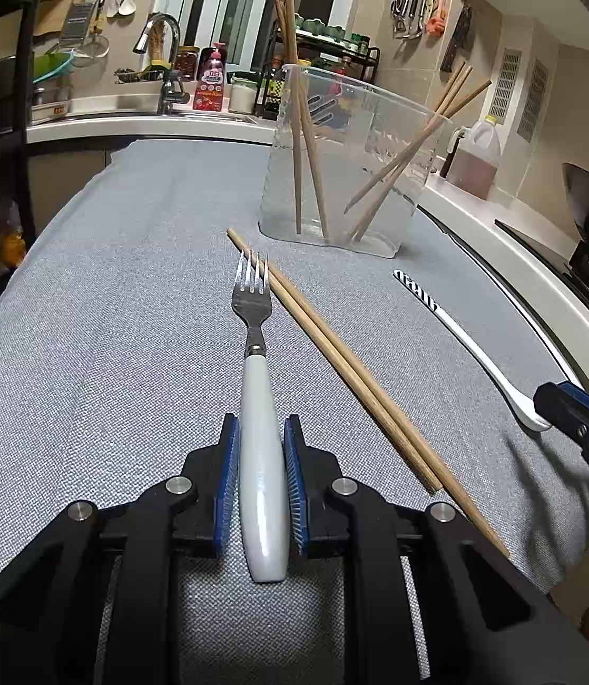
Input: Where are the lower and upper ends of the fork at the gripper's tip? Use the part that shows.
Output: (268, 582) and (249, 249)
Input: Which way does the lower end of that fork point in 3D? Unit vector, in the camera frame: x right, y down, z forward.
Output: x=0.13, y=0.62, z=-0.78
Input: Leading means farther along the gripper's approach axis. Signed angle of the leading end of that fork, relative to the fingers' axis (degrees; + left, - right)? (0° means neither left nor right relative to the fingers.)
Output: 3
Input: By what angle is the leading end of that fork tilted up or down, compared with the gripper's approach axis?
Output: 23° up
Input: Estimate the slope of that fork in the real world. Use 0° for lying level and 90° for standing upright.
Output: 6°
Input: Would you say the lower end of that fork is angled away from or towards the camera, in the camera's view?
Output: towards
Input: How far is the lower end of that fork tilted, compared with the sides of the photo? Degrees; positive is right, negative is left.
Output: 3
